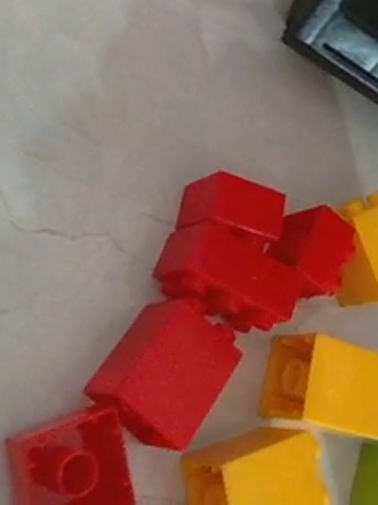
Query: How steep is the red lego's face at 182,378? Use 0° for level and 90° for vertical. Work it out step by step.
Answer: Normal (right, down, forward): [0.46, -0.06, -0.89]
Up: [0.45, -0.12, -0.88]
Result: 3°
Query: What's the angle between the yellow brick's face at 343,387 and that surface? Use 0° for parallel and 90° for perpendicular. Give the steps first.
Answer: Normal (right, down, forward): [0.44, -0.11, -0.89]
Other normal: [0.46, -0.06, -0.89]
Result: 3°
